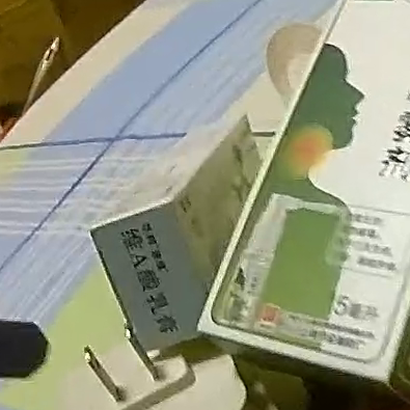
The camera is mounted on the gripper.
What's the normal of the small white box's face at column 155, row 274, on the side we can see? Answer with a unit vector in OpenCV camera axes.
[-0.23, 0.27, -0.94]

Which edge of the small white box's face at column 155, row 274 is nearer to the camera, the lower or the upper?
Upper.

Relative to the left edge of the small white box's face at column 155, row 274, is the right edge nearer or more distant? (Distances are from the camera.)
Nearer.

